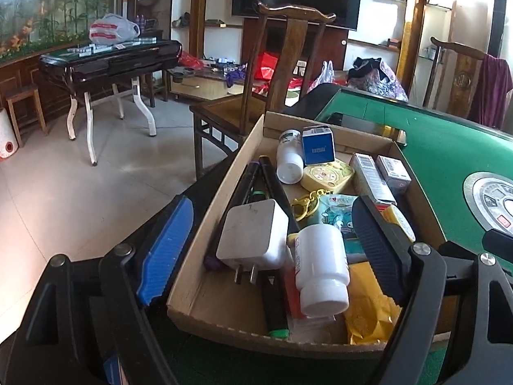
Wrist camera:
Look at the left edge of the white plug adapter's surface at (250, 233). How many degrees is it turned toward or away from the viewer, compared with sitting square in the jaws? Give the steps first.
Normal (right, down, forward): [-0.50, -0.60, -0.62]
Line between the fingertips: [1.00, 0.01, -0.05]
Result: 28° away

